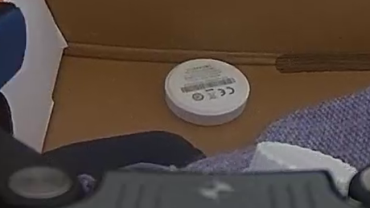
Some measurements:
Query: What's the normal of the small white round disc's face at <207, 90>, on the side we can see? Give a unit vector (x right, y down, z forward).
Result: x=0.06, y=-0.64, z=-0.77
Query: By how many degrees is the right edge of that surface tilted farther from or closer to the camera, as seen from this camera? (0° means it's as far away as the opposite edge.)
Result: farther from the camera by 6°
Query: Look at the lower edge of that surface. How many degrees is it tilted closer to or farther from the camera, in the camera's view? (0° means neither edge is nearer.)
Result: closer to the camera by 41°
